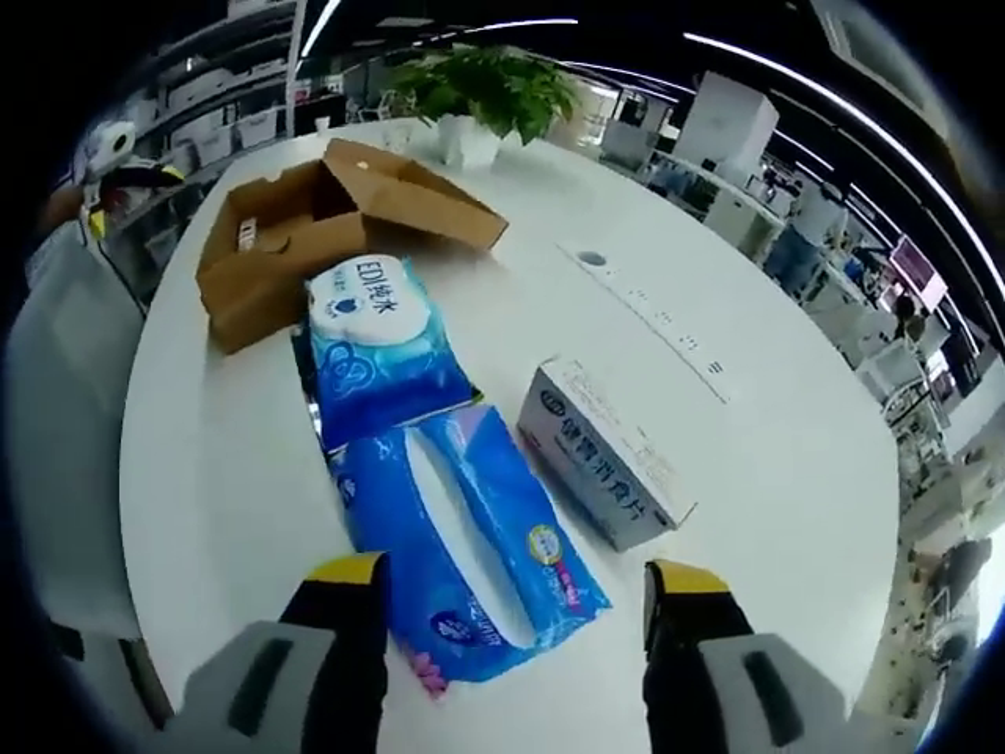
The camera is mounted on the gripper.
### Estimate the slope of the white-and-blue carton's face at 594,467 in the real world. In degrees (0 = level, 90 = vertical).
86°

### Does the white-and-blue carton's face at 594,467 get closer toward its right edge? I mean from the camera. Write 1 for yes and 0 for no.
1

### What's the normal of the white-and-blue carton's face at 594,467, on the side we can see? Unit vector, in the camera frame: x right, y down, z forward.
[-0.80, 0.33, -0.51]

